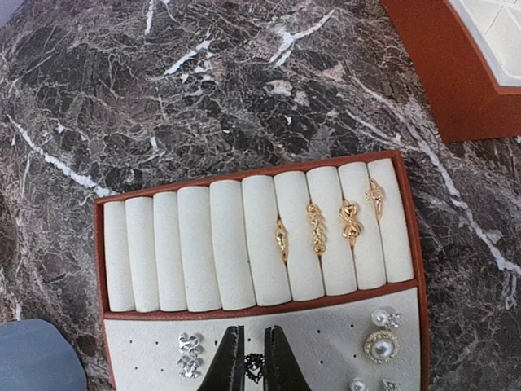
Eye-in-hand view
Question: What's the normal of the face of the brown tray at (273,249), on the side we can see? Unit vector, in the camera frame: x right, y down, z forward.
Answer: (-0.11, -0.21, -0.97)

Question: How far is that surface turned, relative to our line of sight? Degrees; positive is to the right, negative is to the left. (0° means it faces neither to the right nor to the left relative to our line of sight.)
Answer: -4

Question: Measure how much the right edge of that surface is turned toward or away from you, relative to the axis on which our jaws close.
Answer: Toward me by 8 degrees

